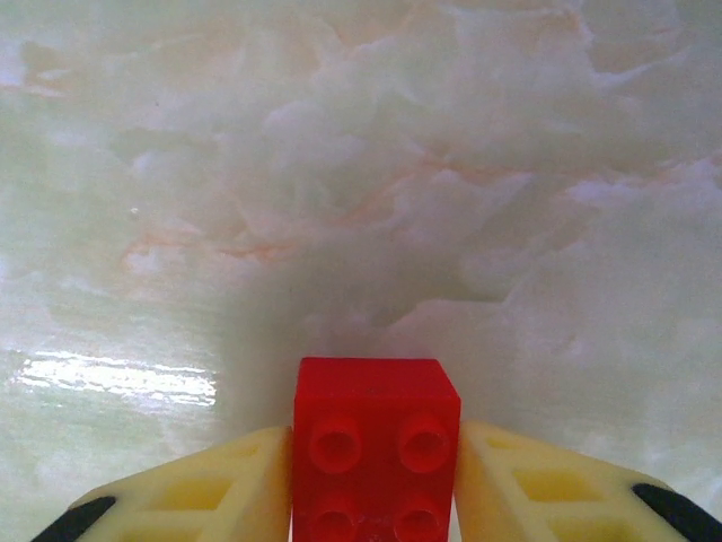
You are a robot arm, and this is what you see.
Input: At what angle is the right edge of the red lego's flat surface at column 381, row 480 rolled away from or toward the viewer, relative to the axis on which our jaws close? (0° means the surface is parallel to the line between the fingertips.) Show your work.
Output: Normal (right, down, forward): [0.04, 0.15, -0.99]
Line between the fingertips: [1.00, -0.03, -0.02]
Result: 3 degrees away
